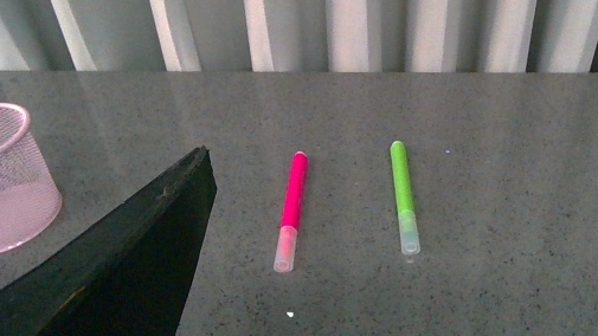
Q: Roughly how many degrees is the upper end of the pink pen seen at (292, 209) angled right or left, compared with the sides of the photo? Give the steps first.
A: Ends: upper (302, 152); lower (281, 272)
Result: right by 10 degrees
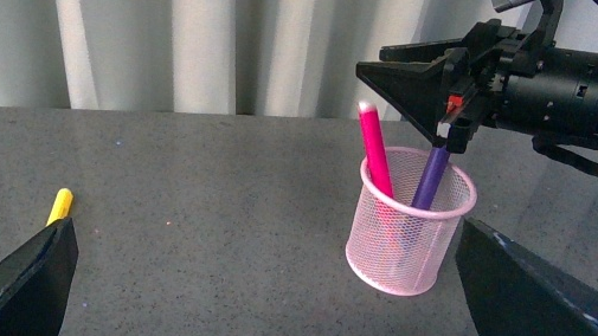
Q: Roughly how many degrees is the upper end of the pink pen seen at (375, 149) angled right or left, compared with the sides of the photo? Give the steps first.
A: Ends: upper (365, 100); lower (384, 198)
Result: left by 11 degrees
